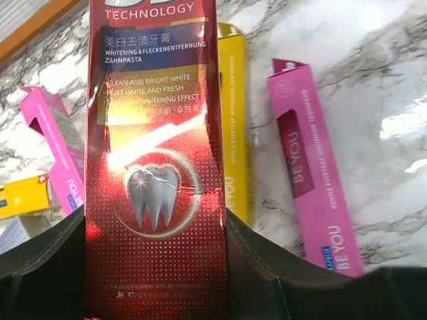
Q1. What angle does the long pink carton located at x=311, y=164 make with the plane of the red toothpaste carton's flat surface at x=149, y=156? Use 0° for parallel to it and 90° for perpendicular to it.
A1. 2 deg.

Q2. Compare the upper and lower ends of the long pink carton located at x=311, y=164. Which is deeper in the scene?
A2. Upper.

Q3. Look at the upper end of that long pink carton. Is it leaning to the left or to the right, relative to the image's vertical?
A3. Left.

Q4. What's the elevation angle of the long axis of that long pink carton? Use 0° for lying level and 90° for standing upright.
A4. 1 deg.

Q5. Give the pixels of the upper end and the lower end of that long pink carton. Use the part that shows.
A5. x=285, y=55 and x=337, y=277

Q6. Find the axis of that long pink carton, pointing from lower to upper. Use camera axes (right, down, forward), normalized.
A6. x=-0.16, y=-0.96, z=0.24

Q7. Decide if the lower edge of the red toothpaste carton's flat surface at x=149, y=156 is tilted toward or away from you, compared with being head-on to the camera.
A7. Toward.

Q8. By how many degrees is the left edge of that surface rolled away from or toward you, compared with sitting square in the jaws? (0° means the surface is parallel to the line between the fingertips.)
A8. Away by 5 deg.

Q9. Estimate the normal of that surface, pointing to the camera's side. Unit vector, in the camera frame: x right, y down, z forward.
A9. x=0.04, y=-0.21, z=-0.98

